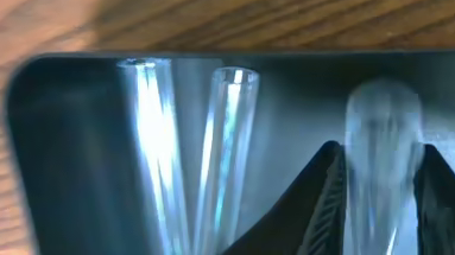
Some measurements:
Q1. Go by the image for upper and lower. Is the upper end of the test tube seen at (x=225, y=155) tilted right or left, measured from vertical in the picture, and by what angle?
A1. right by 8°

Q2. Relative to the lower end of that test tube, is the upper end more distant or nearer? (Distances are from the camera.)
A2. nearer

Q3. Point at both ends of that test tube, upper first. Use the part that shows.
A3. (x=237, y=67) and (x=211, y=254)

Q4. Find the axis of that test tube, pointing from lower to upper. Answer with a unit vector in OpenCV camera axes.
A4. [0.09, -0.90, -0.44]

